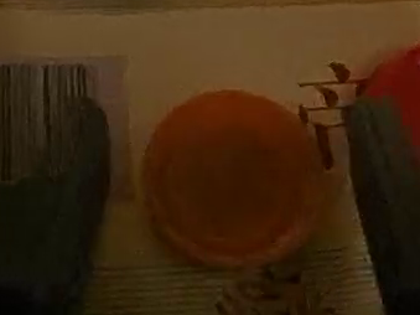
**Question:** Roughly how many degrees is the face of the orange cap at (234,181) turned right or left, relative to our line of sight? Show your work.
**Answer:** Normal (right, down, forward): [0.16, -0.15, -0.98]
Result: 11° right

